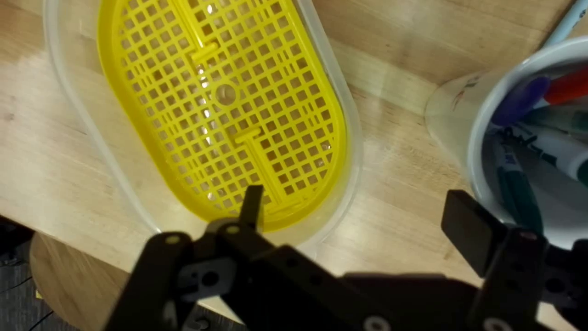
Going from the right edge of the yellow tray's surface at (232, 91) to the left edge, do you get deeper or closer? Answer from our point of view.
deeper
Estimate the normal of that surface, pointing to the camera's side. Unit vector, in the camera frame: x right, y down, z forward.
(-0.16, 0.23, -0.96)
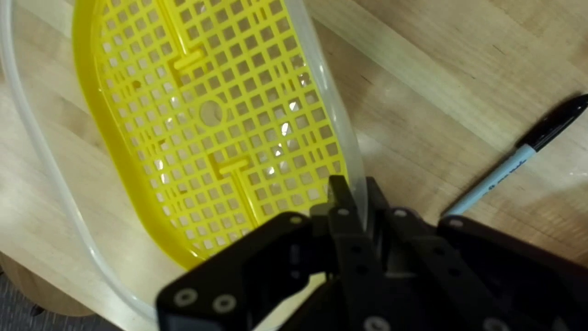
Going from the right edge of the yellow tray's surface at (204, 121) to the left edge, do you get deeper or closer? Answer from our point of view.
deeper
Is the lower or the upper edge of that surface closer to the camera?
the upper edge
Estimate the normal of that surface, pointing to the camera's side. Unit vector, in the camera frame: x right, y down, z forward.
(-0.29, 0.26, -0.92)
